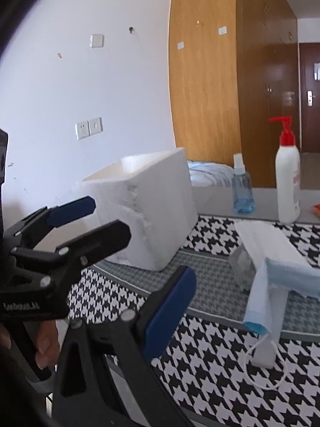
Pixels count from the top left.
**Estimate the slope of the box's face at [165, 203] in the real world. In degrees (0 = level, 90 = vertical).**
89 degrees

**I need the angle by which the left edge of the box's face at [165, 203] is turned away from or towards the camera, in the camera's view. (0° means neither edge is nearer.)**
towards the camera by 55 degrees

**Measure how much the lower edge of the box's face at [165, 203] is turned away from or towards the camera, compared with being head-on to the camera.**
away from the camera by 1 degree

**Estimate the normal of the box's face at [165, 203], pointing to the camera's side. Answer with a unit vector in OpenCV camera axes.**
(0.80, 0.02, -0.60)

